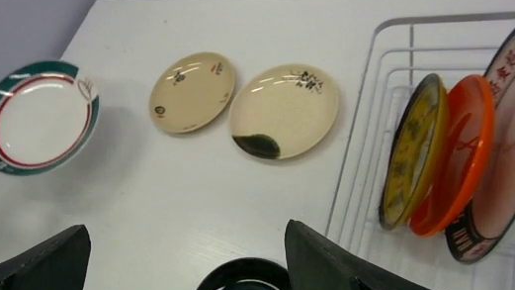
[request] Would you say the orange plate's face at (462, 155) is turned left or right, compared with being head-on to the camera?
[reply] Left
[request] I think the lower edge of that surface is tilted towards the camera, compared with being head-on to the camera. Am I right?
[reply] Yes
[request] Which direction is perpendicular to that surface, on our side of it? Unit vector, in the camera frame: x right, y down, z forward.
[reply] x=-0.96, y=-0.25, z=0.10
